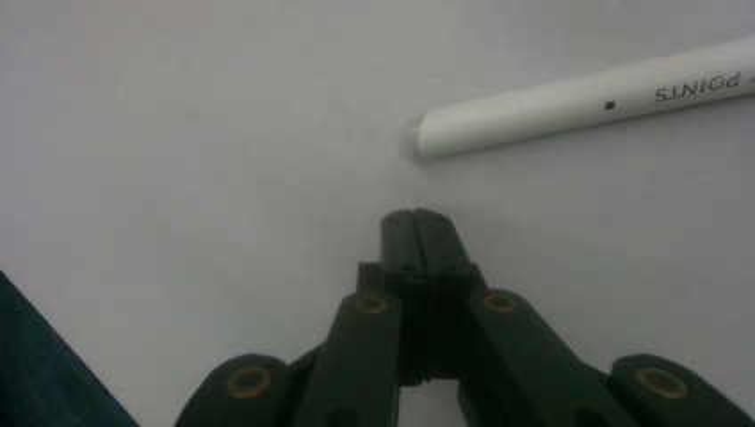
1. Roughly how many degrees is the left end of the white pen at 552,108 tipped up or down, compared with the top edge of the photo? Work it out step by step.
Ends: left 411,139; right 754,63
Result: down by 12°
